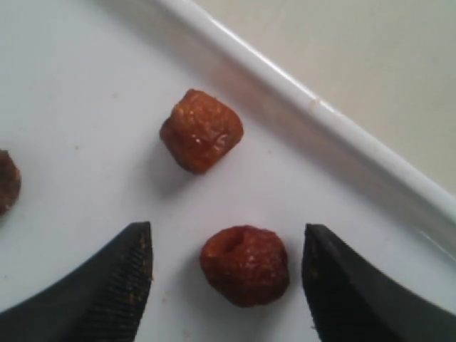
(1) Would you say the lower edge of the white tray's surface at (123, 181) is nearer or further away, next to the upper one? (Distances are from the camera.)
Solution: Further away
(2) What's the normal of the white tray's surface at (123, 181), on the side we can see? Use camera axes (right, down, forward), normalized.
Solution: x=0.03, y=0.17, z=-0.99
